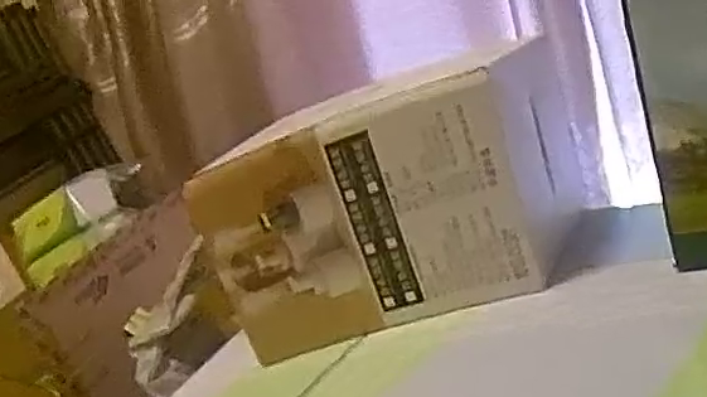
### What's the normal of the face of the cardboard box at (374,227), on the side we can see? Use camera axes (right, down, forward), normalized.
(-0.35, 0.30, -0.89)

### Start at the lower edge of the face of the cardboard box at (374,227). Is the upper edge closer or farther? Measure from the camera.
Closer.

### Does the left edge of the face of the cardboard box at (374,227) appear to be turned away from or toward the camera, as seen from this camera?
Away from the camera.

